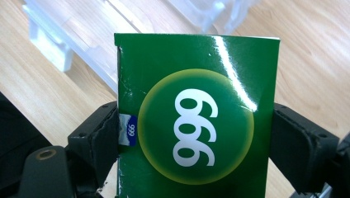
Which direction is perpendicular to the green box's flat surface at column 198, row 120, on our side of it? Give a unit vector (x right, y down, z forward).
(-0.03, 0.11, -0.99)

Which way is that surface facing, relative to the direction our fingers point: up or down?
Up.

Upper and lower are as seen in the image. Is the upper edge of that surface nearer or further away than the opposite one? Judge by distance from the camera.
Nearer.

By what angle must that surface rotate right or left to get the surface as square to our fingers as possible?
Turn it right by 2 deg.

